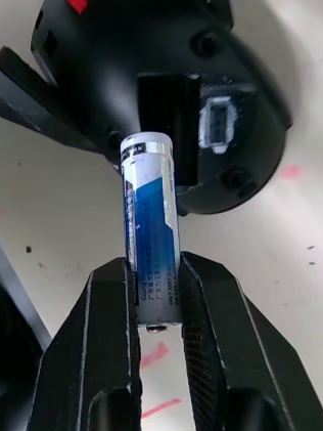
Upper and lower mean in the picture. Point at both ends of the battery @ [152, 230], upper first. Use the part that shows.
[147, 132] and [158, 327]
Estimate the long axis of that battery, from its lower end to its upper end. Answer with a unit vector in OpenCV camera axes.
(-0.06, -0.96, 0.28)
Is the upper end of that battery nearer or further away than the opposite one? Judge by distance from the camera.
further away
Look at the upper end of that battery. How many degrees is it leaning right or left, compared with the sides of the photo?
3 degrees left
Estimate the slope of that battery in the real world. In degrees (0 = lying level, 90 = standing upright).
18 degrees
